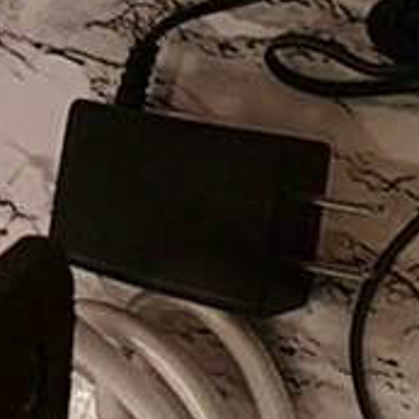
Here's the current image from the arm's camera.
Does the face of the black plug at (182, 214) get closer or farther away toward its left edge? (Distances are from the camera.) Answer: farther away
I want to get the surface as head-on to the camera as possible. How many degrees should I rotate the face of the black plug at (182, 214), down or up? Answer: turn it down by 2 degrees
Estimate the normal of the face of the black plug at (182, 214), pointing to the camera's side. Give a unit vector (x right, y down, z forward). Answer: [-0.45, -0.04, -0.89]
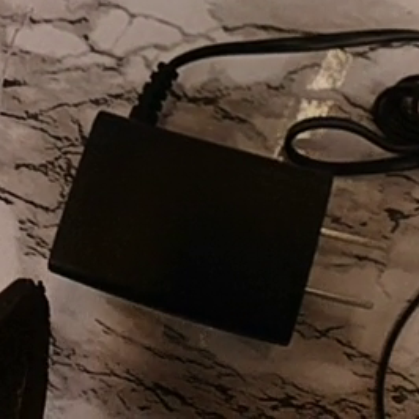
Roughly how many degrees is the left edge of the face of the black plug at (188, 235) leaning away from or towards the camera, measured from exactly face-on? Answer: away by 5 degrees
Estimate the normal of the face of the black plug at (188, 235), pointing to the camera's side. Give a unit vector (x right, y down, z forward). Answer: [-0.05, -0.05, -1.00]
